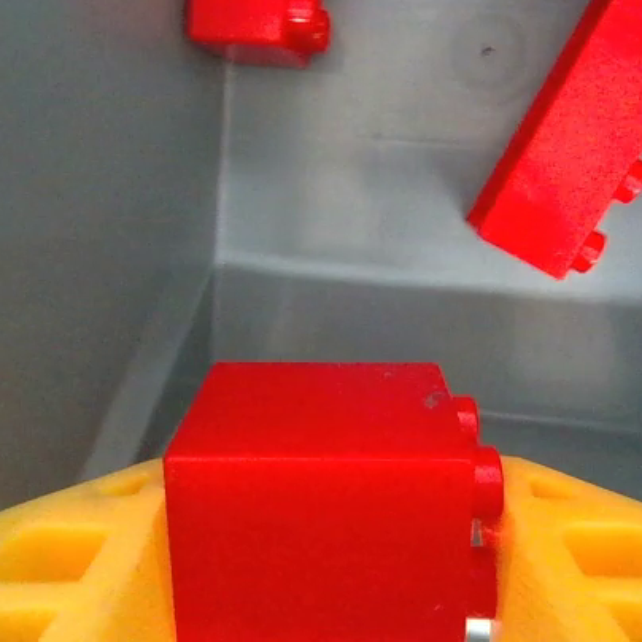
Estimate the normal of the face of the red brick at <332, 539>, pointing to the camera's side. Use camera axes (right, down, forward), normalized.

[-0.02, 0.24, -0.97]

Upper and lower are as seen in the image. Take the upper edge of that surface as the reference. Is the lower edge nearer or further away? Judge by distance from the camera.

further away

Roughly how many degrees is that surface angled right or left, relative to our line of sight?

0°

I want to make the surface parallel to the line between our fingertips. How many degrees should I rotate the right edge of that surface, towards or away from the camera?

0°

